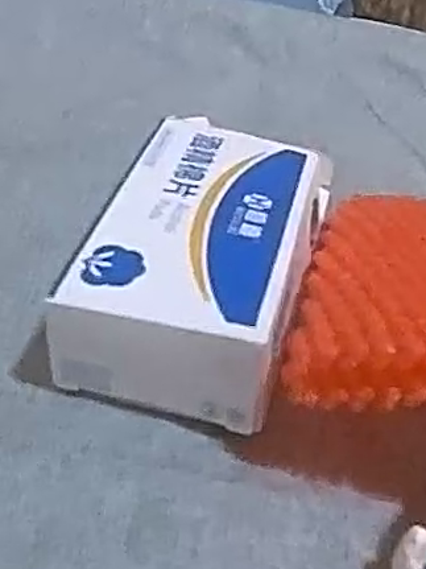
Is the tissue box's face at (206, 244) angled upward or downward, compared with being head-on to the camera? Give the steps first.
Normal (right, down, forward): x=0.09, y=-0.78, z=-0.62
Result: Up

